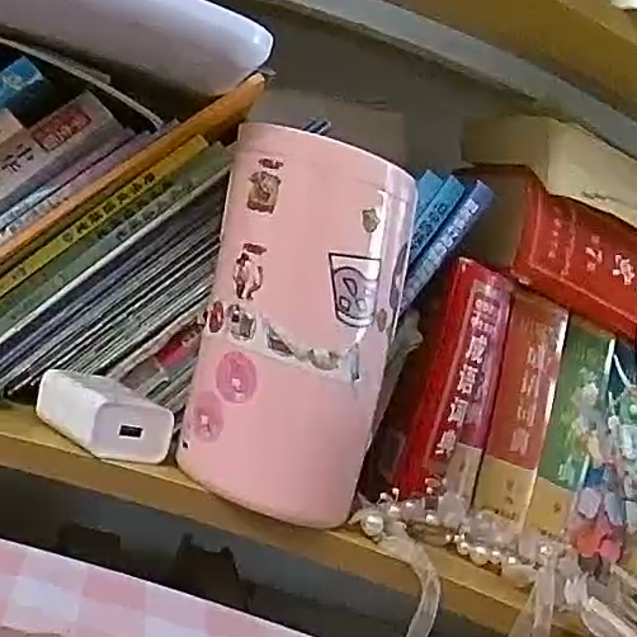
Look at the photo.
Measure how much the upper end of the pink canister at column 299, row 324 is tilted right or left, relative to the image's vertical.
right by 9°
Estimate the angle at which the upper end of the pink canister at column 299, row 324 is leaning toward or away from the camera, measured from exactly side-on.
toward the camera by 1°
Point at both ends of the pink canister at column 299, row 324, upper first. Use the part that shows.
column 321, row 135 and column 261, row 512
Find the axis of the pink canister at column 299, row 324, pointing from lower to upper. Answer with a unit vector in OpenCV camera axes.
x=0.23, y=-0.97, z=0.00
